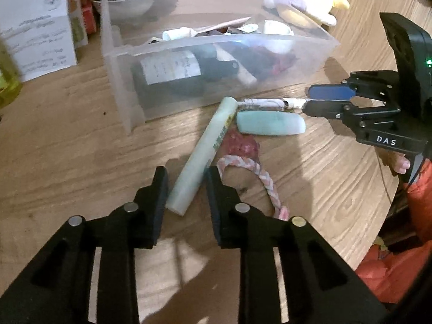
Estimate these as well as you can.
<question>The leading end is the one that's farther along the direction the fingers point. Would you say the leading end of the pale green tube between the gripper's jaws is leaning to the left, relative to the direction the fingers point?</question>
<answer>no</answer>
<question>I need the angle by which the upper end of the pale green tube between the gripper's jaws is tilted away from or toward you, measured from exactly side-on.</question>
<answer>away from me by 30 degrees</answer>
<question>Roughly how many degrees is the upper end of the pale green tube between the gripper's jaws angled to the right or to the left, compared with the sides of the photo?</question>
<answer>to the right by 28 degrees</answer>
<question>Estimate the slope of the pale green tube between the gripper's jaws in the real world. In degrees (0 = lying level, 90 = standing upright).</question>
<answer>1 degree</answer>
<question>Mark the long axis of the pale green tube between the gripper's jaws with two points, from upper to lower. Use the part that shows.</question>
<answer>(232, 97) and (171, 211)</answer>
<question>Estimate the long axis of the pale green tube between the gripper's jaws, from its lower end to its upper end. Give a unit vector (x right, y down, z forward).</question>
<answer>(0.39, -0.81, 0.44)</answer>
